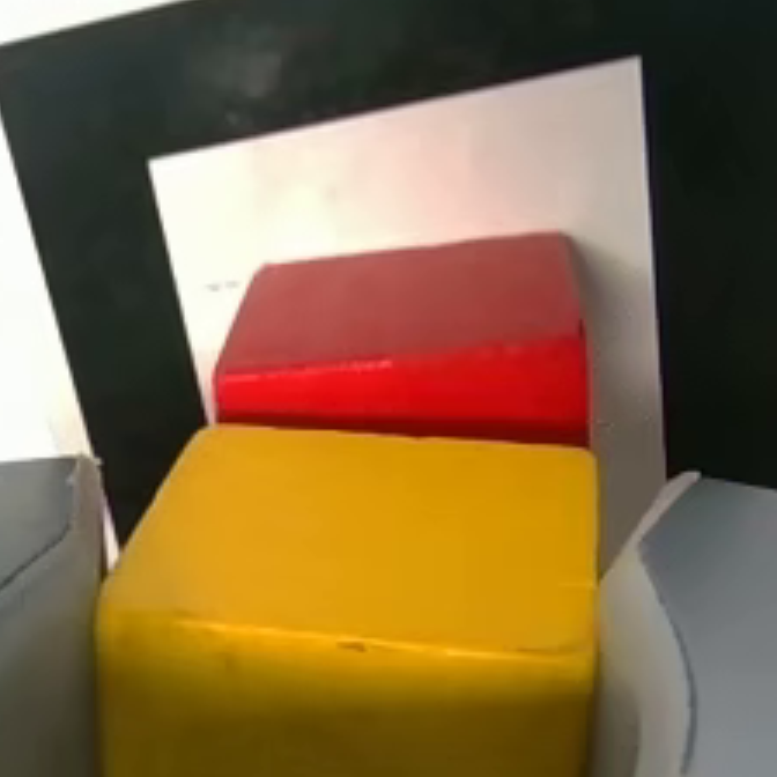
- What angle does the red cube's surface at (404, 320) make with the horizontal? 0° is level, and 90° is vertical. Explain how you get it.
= Normal (right, down, forward): x=-0.09, y=-0.93, z=-0.35
Up: x=-0.03, y=0.37, z=-0.93
Result: 89°
